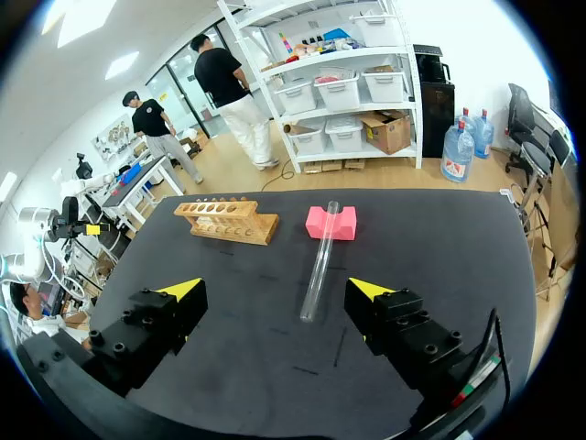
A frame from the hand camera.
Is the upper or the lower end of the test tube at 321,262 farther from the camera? The upper end
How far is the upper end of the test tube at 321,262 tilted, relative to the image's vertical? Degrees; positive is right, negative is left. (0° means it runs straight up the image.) 13
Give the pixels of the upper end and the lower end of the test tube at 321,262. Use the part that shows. 334,201 and 305,322
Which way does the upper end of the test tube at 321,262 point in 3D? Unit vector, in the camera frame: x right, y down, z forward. x=0.26, y=-0.85, z=0.45
